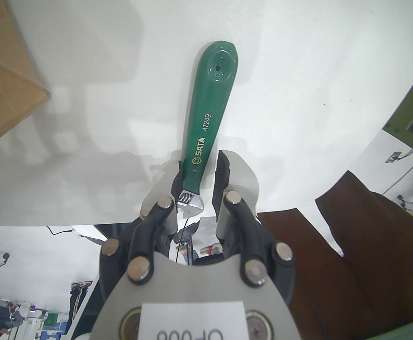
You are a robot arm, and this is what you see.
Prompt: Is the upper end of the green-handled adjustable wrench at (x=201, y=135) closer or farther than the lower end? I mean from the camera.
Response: closer

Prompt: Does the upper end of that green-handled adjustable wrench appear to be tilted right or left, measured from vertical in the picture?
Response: right

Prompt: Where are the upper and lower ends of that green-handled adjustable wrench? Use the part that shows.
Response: (x=219, y=40) and (x=185, y=218)

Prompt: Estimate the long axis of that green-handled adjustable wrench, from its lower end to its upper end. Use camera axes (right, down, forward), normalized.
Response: (0.19, -0.73, -0.66)

